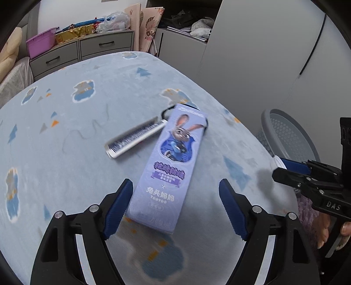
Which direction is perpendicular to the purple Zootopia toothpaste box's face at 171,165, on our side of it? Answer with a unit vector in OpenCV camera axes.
x=0.16, y=-0.54, z=-0.83

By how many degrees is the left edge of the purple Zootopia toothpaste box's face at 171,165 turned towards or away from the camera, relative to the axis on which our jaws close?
9° towards

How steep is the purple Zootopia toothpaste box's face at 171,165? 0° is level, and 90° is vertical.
5°

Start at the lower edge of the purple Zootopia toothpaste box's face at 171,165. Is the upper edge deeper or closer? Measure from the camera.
Deeper

